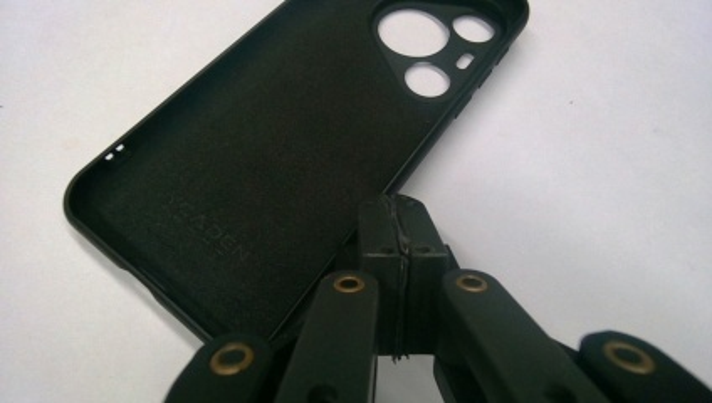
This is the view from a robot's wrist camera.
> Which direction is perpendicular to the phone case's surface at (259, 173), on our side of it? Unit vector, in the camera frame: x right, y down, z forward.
[0.08, -0.38, -0.92]
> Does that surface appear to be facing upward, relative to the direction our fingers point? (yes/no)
yes
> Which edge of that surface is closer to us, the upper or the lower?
lower
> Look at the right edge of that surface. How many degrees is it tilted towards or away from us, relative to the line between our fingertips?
away by 4 degrees
